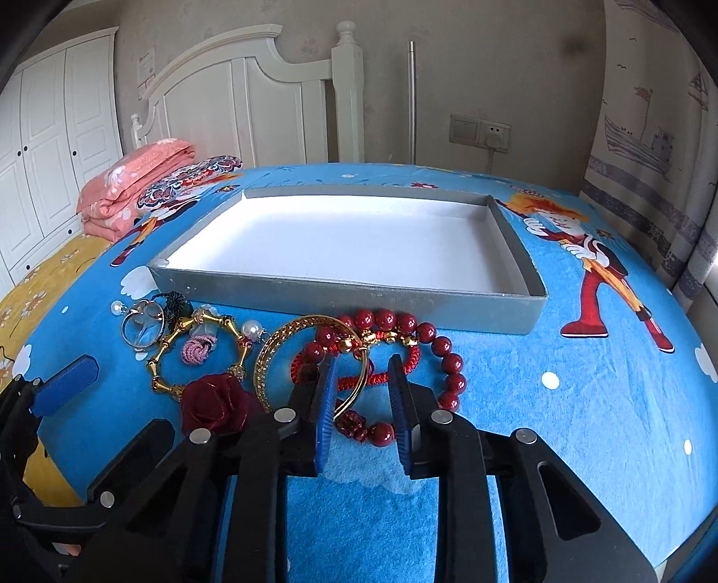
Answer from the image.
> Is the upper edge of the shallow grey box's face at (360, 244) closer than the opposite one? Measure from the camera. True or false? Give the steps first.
Normal (right, down, forward): [-0.04, -0.74, -0.67]
Result: false
